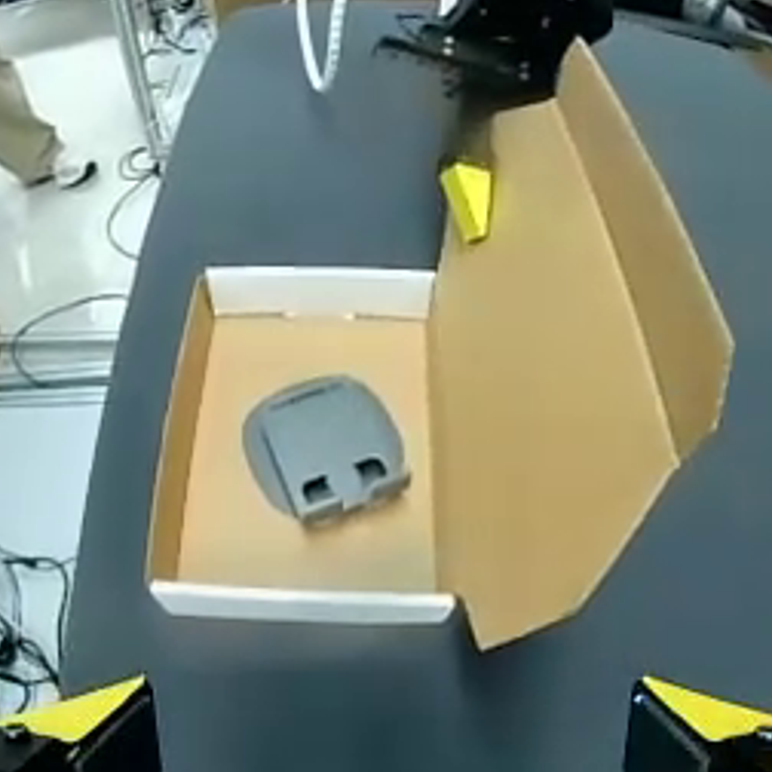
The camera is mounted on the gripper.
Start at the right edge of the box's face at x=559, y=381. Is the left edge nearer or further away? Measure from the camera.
Further away.
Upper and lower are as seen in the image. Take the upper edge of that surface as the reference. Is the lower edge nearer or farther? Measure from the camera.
Nearer.
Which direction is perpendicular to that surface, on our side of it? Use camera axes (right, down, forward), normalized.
x=-0.95, y=-0.15, z=-0.27
